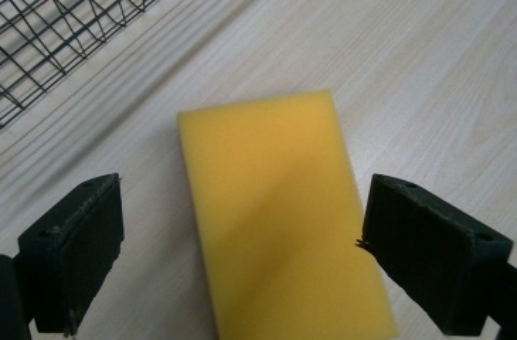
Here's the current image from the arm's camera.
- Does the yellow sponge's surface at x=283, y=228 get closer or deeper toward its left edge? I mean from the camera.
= closer
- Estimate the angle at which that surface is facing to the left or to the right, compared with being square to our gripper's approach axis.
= right by 5 degrees
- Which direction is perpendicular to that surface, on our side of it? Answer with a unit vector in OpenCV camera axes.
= (0.21, -0.15, -0.97)
